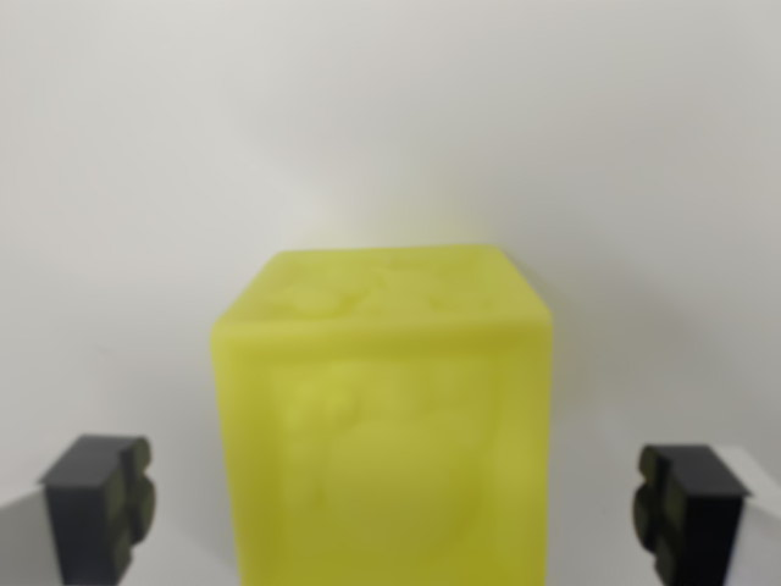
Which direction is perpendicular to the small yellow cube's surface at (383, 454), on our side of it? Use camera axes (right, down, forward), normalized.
x=0.00, y=0.25, z=-0.97

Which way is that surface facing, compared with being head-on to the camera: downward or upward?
downward

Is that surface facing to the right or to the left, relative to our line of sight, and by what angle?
0°

